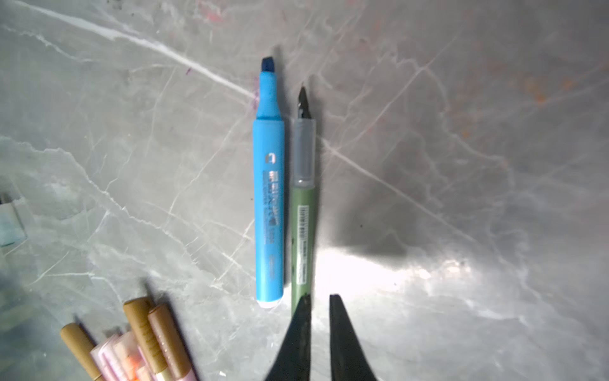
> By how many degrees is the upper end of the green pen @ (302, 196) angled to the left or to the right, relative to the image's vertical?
to the right by 1 deg
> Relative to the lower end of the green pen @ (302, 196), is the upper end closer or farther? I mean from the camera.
closer
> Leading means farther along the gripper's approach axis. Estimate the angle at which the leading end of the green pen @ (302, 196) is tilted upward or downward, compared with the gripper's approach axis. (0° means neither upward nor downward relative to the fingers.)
upward by 75 deg
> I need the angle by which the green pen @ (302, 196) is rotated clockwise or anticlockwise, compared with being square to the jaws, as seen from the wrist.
clockwise by 2 deg
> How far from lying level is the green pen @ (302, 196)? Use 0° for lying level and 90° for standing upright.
2 deg
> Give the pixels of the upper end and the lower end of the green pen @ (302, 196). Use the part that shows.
(305, 85) and (300, 314)
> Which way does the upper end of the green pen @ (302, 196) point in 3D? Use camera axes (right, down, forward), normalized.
x=0.02, y=-0.97, z=-0.24
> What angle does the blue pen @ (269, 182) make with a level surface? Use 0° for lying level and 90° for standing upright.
3 deg
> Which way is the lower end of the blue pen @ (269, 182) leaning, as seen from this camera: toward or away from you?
away from me
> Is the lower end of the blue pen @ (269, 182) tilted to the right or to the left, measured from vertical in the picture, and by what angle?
to the right by 1 deg
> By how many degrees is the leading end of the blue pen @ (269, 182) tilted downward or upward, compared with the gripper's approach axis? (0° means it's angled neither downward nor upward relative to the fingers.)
upward by 75 deg
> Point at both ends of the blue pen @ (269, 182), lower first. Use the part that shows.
(271, 307) and (268, 56)
